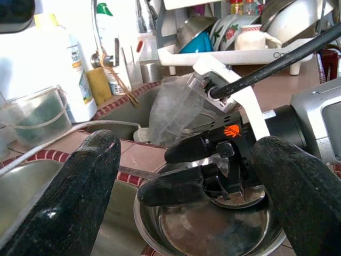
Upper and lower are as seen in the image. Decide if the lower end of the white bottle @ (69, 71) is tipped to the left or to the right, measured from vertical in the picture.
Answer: Right
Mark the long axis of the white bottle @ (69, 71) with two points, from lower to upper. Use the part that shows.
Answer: (89, 120) and (44, 13)
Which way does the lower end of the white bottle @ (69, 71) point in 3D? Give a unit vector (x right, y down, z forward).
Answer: (0.21, 0.88, 0.43)
